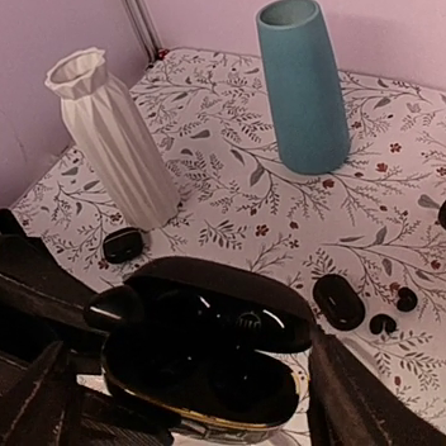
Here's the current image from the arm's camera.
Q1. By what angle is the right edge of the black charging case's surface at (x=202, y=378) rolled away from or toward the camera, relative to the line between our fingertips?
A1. Away by 4°

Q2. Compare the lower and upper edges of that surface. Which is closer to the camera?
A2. Lower

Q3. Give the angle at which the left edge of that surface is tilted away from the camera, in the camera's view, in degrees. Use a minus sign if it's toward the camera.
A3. -5

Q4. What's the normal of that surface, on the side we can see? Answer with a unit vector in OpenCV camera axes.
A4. x=0.11, y=-0.60, z=-0.79

